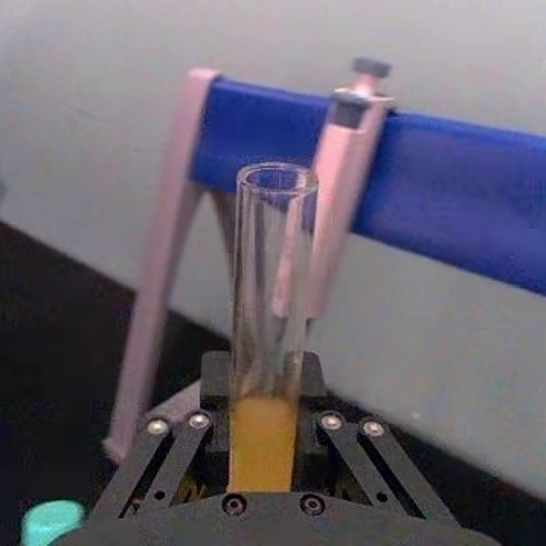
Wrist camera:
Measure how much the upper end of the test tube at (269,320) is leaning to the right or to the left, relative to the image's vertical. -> To the right by 3 degrees.
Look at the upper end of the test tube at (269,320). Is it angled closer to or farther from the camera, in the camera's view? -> Closer to the camera.
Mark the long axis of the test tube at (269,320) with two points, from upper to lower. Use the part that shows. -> (277,164) and (260,492)
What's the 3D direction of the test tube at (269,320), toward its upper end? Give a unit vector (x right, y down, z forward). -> x=0.05, y=-0.87, z=-0.49
